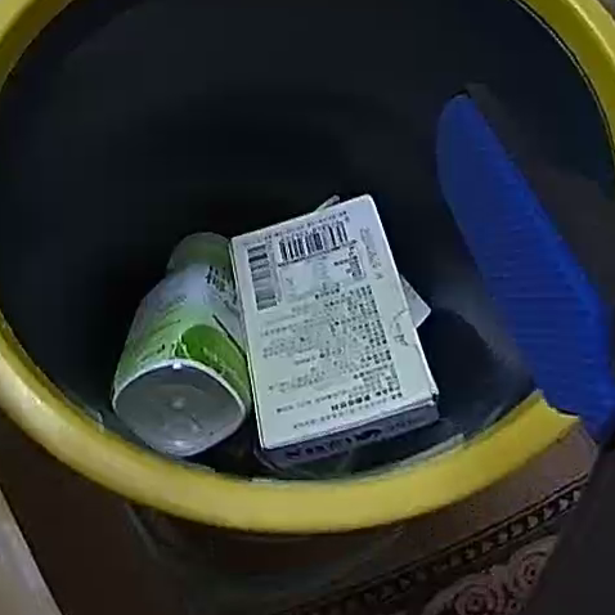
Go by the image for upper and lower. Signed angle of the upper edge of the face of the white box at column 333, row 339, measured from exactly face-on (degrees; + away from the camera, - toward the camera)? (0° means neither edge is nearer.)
27

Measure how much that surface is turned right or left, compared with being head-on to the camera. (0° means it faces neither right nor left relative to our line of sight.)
13 degrees left

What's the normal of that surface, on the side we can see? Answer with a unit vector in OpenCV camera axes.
(-0.23, -0.48, -0.85)

